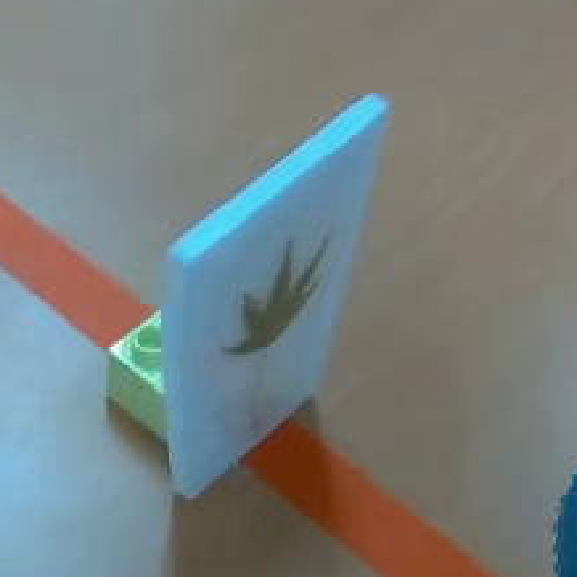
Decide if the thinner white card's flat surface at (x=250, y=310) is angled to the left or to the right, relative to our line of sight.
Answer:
right
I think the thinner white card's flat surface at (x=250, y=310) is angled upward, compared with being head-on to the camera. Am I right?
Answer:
no
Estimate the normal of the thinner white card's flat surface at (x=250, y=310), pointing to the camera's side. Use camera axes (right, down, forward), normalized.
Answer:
x=0.76, y=0.52, z=-0.39
